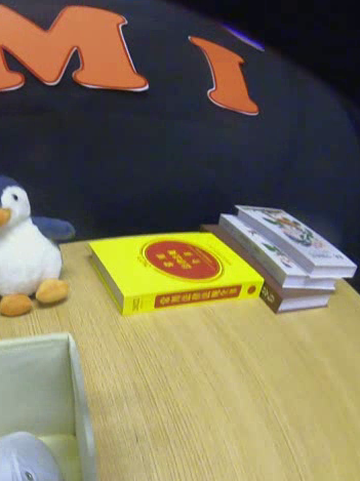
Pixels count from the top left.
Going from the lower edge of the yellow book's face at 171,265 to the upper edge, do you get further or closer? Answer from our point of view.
Further

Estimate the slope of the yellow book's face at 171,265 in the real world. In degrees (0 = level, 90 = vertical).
1 deg

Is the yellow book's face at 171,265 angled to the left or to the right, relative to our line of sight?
To the right

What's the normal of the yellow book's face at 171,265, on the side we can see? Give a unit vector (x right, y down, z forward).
(0.15, -0.88, -0.44)

